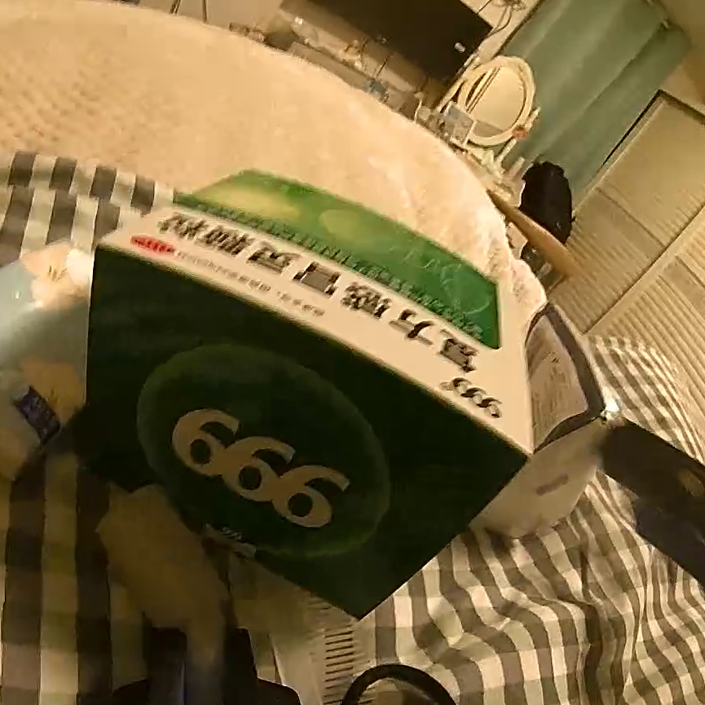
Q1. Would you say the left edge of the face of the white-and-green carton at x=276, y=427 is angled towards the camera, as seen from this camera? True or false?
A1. false

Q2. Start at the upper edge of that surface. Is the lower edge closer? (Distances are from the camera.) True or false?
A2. false

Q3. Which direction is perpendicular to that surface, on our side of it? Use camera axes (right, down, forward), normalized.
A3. (-0.23, 0.41, -0.88)

